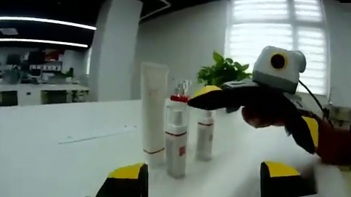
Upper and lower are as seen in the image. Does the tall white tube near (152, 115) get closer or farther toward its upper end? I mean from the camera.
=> Closer.
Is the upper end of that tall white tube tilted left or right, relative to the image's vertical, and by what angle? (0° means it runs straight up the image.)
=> 0°.
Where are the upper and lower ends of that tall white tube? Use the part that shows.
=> (154, 63) and (155, 166)
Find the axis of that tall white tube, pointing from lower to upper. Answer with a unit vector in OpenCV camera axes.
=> (0.03, -1.00, -0.09)
